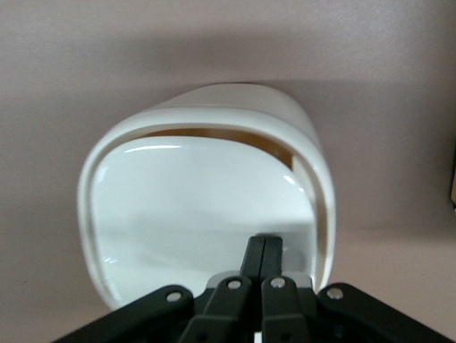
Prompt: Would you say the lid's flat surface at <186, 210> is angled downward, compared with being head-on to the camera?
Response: yes

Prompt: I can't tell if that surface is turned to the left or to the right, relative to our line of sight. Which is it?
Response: to the left

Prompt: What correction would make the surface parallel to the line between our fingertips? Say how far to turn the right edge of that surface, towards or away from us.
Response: turn it towards us by 1°

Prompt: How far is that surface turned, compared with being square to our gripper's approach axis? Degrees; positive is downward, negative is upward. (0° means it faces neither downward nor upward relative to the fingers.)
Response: 9

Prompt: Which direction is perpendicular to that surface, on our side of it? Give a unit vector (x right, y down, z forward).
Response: [-0.15, 0.39, -0.91]

